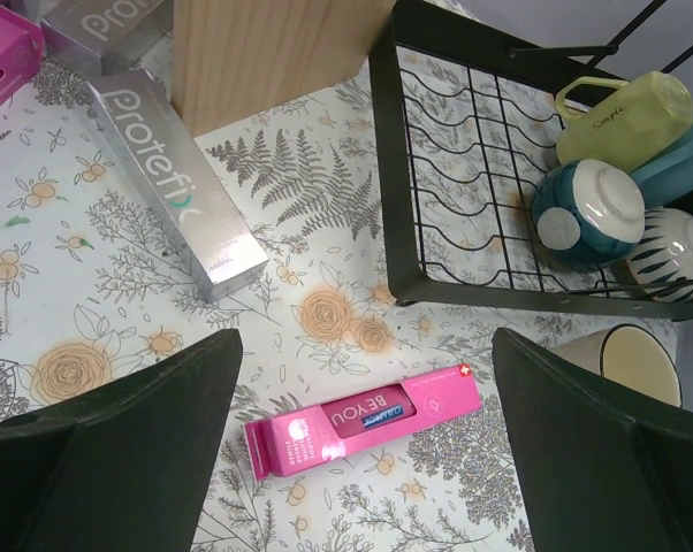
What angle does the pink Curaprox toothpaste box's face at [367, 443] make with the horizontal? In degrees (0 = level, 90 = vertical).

1°.

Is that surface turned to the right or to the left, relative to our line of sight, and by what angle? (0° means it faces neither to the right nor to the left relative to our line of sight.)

To the right by 23°.

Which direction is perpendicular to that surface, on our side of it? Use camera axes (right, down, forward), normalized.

x=0.35, y=-0.33, z=-0.87

